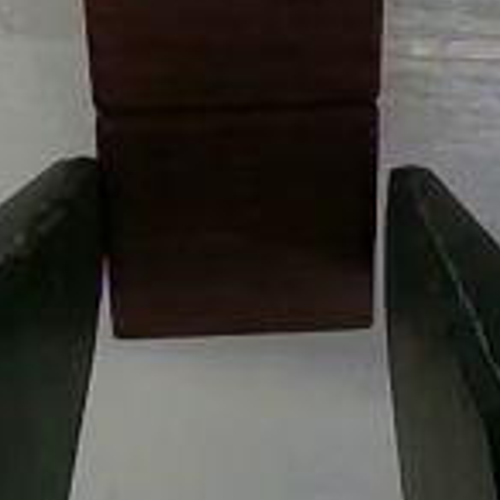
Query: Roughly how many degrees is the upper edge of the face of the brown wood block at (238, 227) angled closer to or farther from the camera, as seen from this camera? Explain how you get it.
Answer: Normal (right, down, forward): (0.03, 0.59, -0.81)
Result: closer to the camera by 35 deg
